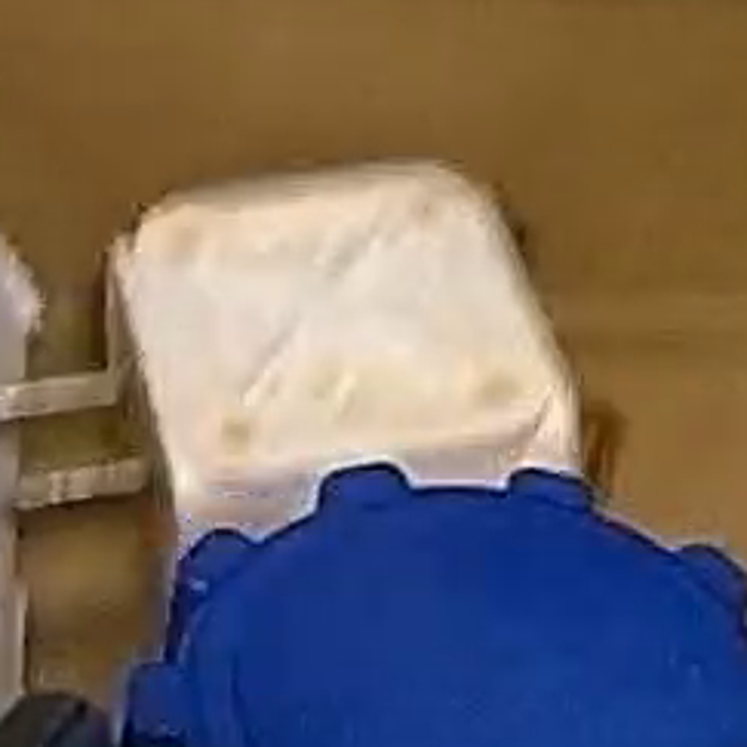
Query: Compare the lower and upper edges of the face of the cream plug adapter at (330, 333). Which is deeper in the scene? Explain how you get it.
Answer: Normal (right, down, forward): x=0.06, y=-0.60, z=-0.80
Result: upper
